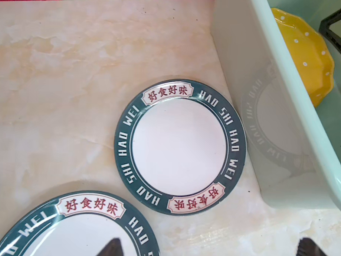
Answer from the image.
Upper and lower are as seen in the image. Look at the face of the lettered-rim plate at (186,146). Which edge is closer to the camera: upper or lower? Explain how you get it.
Normal (right, down, forward): (0.02, -0.35, -0.94)
Result: the lower edge

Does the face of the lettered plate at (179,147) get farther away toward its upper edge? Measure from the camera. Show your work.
Normal (right, down, forward): (0.02, -0.35, -0.94)
Result: yes

